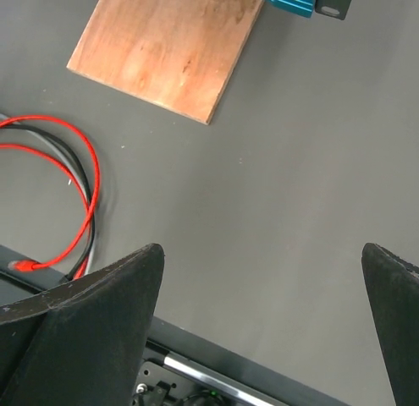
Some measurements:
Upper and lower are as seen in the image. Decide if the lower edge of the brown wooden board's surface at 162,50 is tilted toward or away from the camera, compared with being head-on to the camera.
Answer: toward
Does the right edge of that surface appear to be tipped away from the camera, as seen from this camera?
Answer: no
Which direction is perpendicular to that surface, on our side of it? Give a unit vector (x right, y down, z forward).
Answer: (-0.21, -0.09, -0.97)
